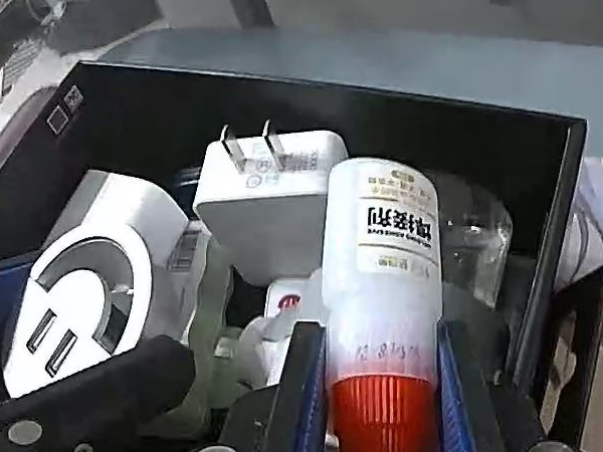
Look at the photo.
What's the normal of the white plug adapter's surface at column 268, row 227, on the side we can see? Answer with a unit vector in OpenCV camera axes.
[-0.22, 0.56, -0.80]
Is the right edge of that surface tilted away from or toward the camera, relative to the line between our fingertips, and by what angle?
7 degrees toward
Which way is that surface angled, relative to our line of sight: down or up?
down
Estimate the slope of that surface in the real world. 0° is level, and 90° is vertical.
69 degrees
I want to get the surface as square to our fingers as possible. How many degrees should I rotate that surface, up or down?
turn it 17 degrees up
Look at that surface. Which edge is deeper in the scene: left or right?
left
